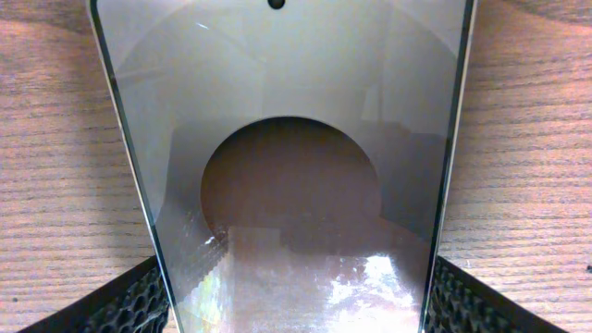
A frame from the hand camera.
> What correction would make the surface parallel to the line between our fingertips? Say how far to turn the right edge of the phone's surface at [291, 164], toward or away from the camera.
0 degrees.
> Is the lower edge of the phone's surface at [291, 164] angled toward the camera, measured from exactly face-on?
No.
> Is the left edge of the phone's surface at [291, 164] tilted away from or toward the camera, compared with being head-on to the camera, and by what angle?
1 degree away from the camera.
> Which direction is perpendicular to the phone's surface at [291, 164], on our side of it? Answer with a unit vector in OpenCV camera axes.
[-0.01, 0.37, -0.93]
